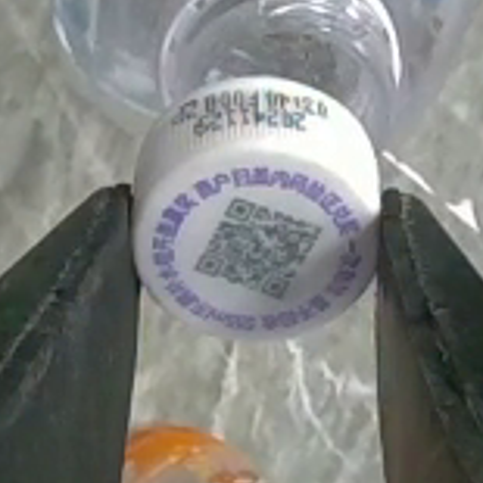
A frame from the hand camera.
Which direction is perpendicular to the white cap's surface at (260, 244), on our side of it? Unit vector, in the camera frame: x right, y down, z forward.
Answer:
[-0.01, 0.64, -0.77]
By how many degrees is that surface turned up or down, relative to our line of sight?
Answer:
40° down
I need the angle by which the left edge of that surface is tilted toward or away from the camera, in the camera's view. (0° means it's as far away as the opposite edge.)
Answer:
0°
